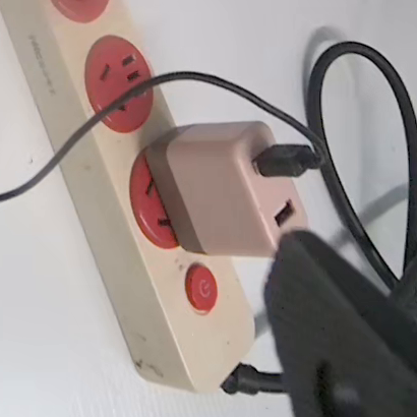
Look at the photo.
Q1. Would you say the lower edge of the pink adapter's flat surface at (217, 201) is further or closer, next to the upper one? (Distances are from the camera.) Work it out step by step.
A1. Normal (right, down, forward): x=-0.55, y=0.45, z=-0.70
Result: Further.

